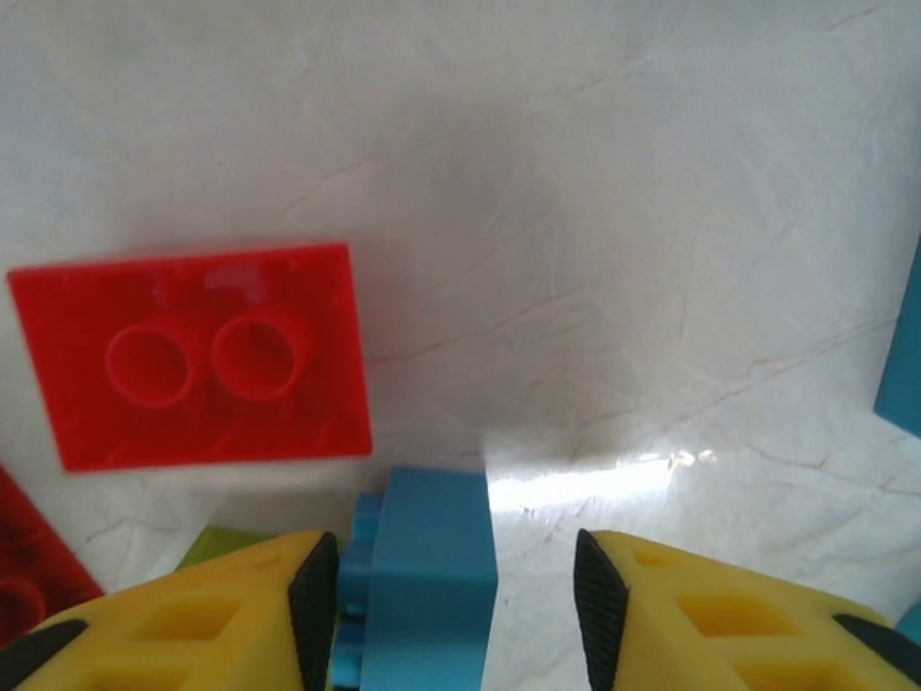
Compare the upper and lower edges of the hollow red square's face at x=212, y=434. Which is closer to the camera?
the upper edge
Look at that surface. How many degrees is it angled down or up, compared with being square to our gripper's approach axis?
up by 7 deg
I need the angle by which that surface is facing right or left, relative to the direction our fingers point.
right by 2 deg
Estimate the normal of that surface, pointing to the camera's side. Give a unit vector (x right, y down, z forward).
x=0.04, y=0.32, z=-0.95
